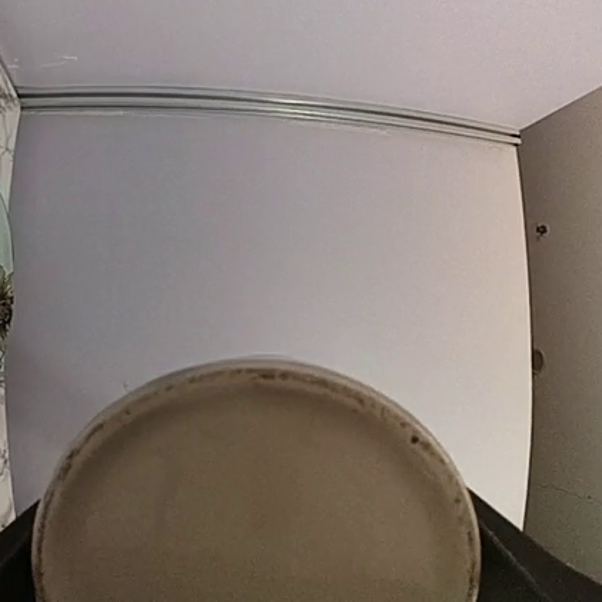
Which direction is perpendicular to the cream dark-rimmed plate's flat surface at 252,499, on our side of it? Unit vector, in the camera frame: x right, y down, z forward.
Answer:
(0.12, -0.18, -0.98)
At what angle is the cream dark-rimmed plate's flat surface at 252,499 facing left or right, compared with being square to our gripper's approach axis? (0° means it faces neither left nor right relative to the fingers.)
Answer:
Right by 3 deg
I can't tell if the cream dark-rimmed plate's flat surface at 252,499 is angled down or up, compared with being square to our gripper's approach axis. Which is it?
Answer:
Up
